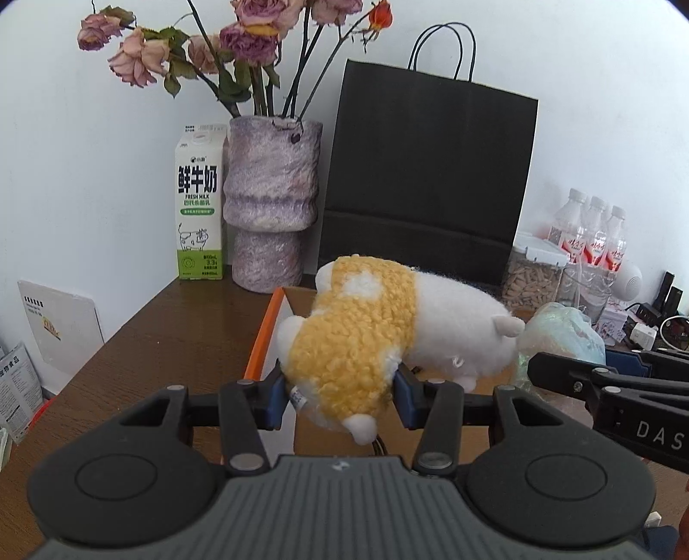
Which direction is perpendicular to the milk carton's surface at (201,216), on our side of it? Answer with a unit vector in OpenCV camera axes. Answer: (0.20, 0.40, -0.89)
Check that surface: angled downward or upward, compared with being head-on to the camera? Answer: Down
